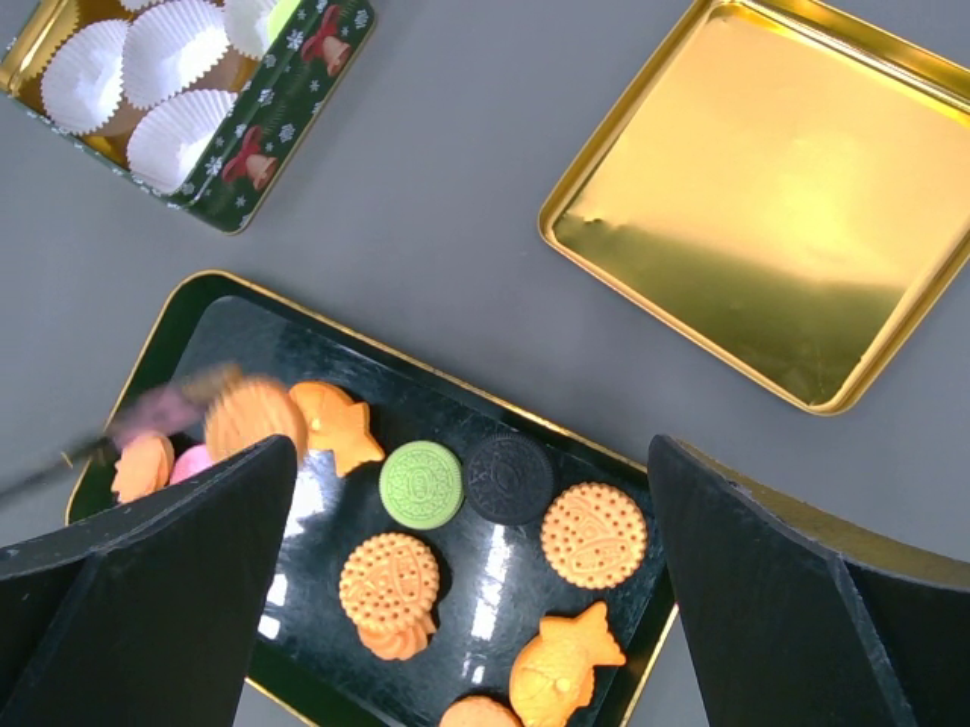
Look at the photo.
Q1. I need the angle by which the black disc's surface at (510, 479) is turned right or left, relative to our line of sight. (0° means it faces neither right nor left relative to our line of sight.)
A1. 11 degrees left

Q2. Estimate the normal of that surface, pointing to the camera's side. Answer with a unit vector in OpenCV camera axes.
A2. x=-0.24, y=-0.15, z=-0.96

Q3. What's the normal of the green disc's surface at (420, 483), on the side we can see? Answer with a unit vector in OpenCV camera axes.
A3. x=-0.24, y=-0.17, z=-0.95

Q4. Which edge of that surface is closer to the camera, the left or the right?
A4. right

